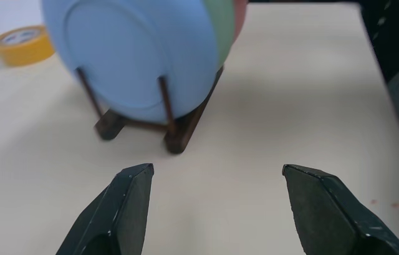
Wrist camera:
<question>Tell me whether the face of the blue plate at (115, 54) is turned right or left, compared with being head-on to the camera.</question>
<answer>left</answer>
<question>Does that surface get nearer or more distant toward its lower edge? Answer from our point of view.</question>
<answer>more distant</answer>
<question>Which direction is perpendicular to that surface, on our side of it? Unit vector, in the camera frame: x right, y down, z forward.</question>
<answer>[-0.28, 0.67, -0.69]</answer>
